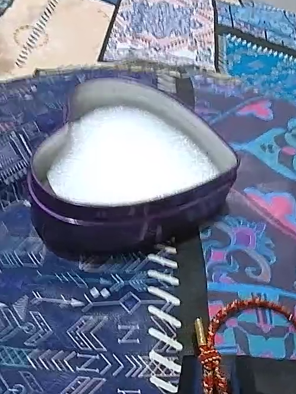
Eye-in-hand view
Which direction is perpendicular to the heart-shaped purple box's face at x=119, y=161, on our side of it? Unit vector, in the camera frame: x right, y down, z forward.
[0.13, -0.68, -0.72]

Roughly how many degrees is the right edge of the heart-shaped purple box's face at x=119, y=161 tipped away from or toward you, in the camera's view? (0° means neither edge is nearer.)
Away by 6°

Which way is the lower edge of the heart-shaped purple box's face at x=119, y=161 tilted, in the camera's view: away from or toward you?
Toward

